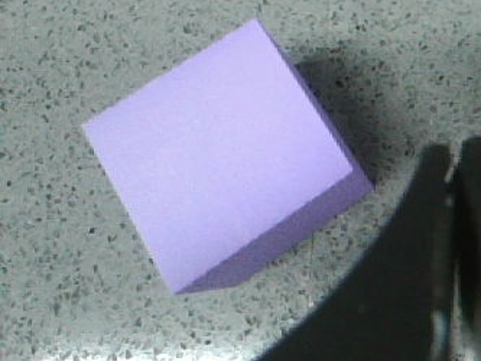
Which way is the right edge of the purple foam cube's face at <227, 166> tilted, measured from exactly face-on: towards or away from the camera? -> Towards the camera.
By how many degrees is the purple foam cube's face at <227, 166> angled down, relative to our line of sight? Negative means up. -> -7
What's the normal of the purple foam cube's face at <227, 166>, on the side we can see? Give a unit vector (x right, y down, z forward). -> x=-0.26, y=-0.09, z=-0.96
